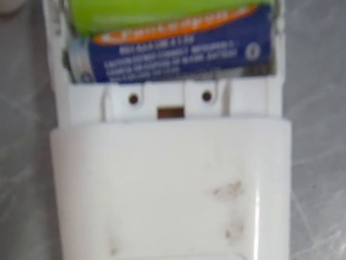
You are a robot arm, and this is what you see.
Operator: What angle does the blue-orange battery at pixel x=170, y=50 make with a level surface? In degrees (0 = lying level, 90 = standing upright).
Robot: 0 degrees
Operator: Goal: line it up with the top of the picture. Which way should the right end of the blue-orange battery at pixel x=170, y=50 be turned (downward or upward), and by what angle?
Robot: turn it 10 degrees downward
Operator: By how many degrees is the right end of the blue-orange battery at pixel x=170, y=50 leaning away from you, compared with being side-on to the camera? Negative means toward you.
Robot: 0
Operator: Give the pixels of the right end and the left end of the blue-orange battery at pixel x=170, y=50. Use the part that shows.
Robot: x=271, y=33 and x=70, y=67
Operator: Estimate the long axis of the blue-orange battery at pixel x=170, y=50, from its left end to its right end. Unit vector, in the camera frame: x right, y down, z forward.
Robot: x=0.99, y=-0.15, z=-0.01
